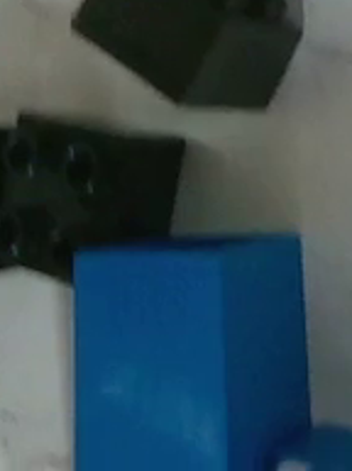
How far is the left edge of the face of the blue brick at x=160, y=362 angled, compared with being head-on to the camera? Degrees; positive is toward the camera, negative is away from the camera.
-35
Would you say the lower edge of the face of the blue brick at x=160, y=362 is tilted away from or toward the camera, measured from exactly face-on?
Away
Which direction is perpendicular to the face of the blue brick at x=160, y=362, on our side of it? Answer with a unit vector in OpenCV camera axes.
x=-0.55, y=0.07, z=-0.83
